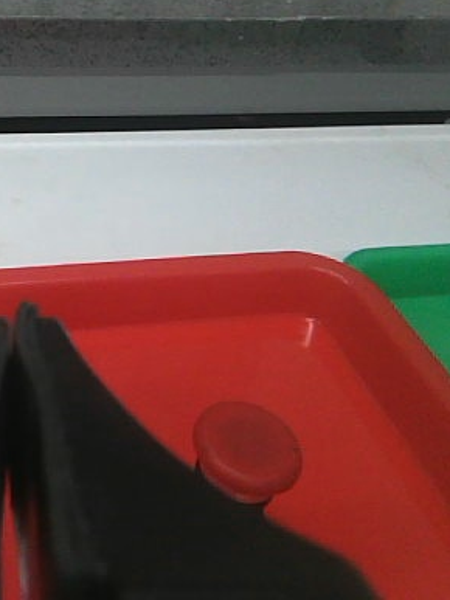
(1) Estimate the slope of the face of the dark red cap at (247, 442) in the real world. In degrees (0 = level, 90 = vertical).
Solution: 2 degrees
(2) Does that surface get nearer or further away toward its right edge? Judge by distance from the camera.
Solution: Further away
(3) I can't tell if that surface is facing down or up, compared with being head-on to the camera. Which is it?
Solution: Up
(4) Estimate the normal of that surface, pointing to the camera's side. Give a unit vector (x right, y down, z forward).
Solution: [0.24, -0.70, -0.68]
